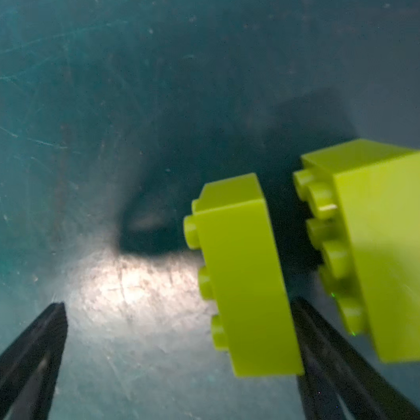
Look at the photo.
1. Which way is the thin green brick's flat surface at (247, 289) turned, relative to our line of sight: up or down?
down
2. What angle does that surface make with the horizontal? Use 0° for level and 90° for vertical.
4°
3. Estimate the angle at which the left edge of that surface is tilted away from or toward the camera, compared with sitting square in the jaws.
10° away
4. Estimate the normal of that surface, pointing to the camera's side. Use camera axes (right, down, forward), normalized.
x=-0.01, y=0.35, z=-0.94
